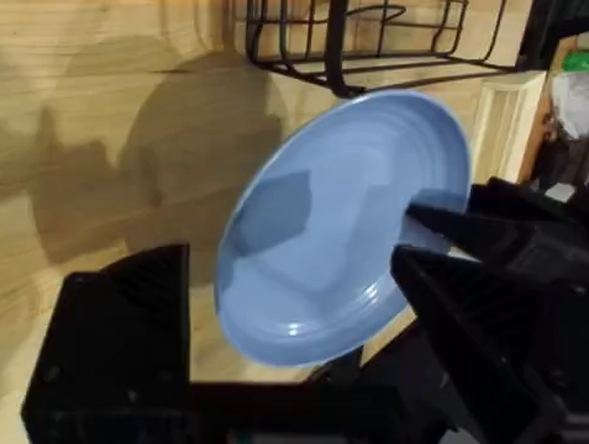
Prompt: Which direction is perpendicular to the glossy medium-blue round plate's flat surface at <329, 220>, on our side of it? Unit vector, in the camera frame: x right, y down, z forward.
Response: x=0.50, y=0.47, z=-0.72

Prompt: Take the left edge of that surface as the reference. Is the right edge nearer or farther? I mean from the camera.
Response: Farther

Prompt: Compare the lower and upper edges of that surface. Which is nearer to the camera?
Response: Upper

